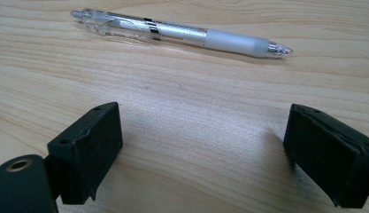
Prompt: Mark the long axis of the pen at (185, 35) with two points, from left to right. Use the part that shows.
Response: (71, 16) and (291, 53)

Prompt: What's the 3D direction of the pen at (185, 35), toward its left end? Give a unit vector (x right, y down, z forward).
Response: x=-0.97, y=-0.20, z=0.11

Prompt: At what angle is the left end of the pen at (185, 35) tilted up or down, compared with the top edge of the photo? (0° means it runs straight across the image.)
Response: Up by 9°.

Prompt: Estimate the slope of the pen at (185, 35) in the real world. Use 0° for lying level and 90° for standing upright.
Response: 0°.

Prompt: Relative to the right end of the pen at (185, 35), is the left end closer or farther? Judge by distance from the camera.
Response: Farther.

